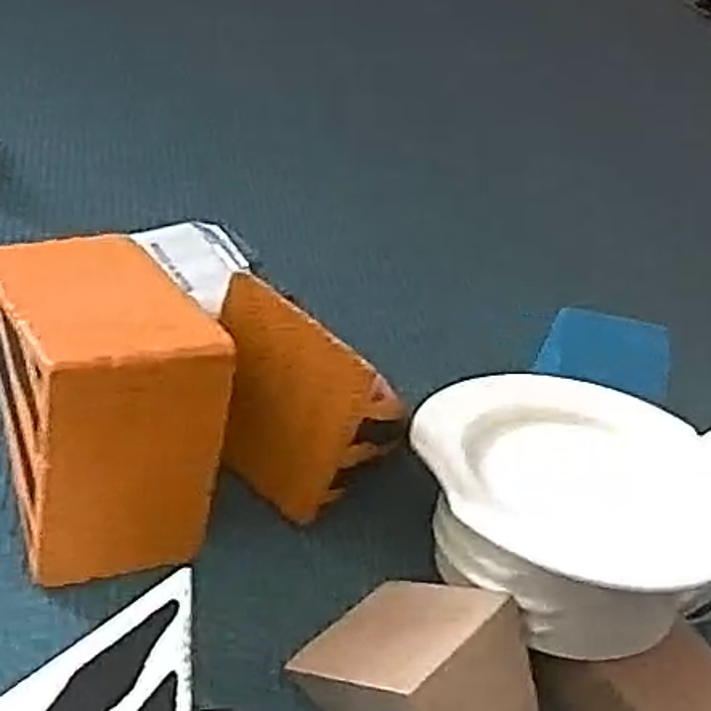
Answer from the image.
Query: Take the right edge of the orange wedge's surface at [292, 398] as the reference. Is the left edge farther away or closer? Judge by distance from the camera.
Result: Farther away.
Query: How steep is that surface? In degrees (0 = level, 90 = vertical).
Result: 88 deg.
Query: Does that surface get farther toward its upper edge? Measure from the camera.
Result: Nope.
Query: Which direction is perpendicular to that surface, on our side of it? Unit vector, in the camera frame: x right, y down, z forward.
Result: x=-0.46, y=0.41, z=-0.79
